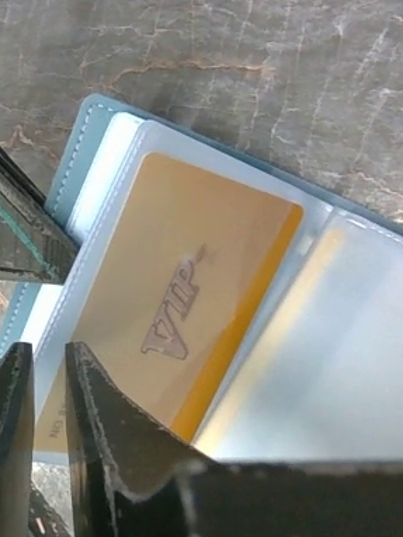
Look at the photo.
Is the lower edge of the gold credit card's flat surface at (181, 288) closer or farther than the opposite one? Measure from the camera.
Farther.
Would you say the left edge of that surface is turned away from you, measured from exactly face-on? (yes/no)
No.
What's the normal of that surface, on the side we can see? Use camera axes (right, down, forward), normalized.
x=0.47, y=0.37, z=-0.80
